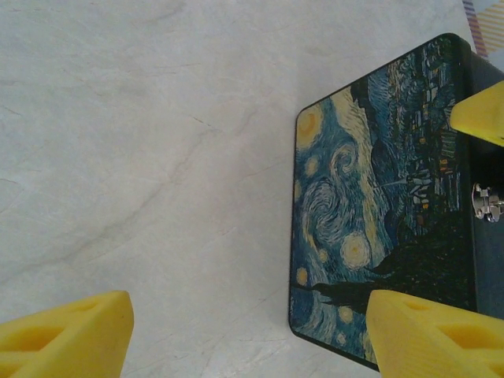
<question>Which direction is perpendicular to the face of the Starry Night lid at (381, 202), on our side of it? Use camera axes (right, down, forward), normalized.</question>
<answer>(-0.85, -0.26, -0.46)</answer>
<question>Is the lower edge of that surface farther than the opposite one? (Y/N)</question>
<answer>N</answer>
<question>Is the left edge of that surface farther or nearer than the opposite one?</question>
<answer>Farther</answer>
